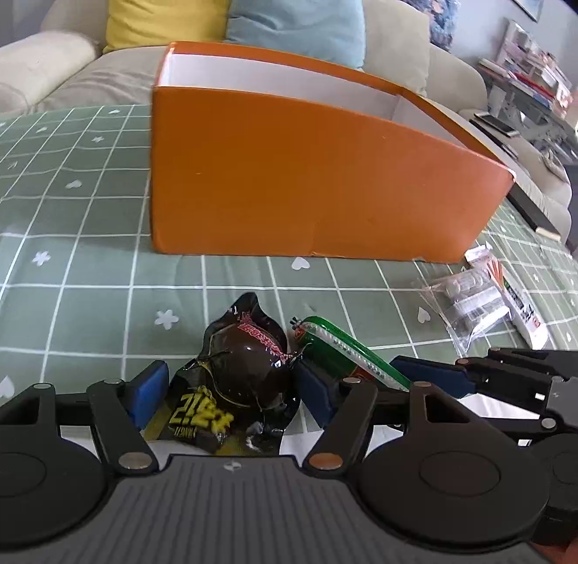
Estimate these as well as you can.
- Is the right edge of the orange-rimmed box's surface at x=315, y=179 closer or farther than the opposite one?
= Farther.
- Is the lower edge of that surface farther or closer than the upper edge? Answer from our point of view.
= Farther.
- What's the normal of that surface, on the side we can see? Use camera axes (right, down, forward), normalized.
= x=0.22, y=0.77, z=-0.60
